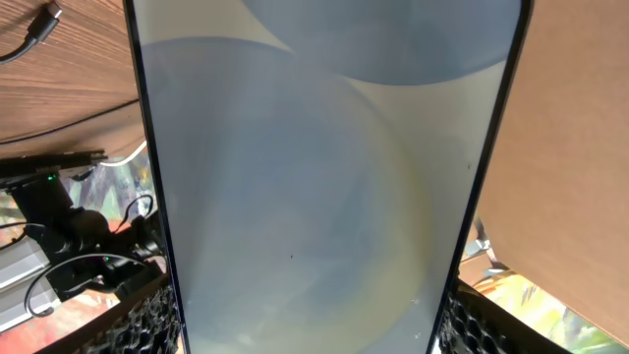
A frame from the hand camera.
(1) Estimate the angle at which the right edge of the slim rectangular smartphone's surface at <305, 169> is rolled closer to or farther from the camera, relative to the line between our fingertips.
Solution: closer by 2 deg
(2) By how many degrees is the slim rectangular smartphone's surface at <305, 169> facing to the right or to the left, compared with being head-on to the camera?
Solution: left by 4 deg
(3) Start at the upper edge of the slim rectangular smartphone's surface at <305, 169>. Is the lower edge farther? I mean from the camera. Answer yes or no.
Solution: yes
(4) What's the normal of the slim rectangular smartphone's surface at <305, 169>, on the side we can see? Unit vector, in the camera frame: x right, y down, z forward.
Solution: [-0.04, 0.36, -0.93]
